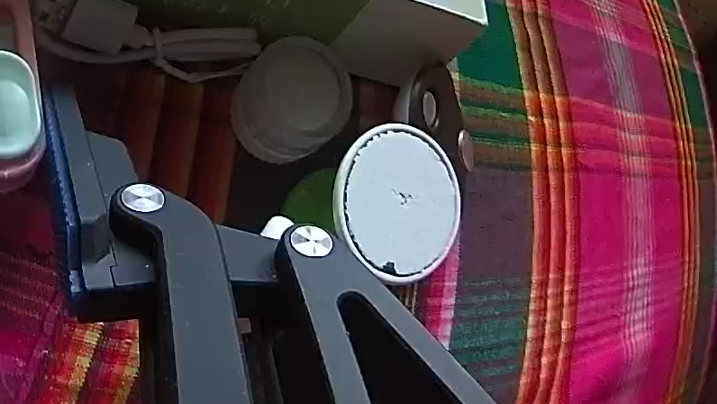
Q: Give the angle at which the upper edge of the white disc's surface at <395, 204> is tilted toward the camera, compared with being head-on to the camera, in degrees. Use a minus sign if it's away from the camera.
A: -17
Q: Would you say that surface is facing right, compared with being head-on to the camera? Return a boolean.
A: True
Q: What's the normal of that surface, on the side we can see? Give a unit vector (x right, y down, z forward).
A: (0.53, -0.24, -0.81)
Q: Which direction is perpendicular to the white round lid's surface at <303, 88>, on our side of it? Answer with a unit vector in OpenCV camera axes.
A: (0.47, -0.13, -0.87)
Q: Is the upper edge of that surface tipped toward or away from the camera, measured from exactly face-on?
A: Away
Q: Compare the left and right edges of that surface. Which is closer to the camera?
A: Left
